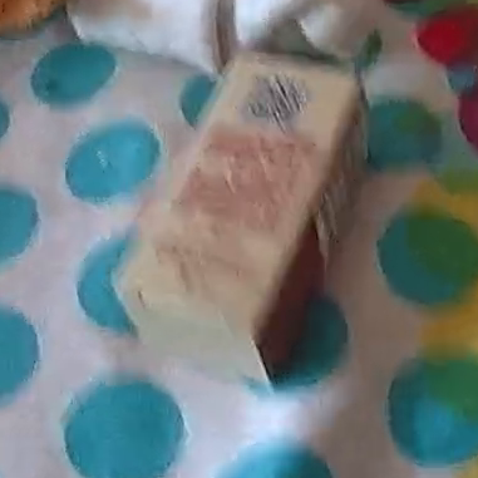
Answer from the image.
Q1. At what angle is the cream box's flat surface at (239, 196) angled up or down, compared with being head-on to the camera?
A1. 33 degrees up

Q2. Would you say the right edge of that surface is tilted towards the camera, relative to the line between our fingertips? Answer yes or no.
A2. yes

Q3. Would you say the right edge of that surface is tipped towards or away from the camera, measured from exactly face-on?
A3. towards

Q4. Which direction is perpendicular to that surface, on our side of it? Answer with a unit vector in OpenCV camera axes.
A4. x=-0.14, y=-0.50, z=-0.86

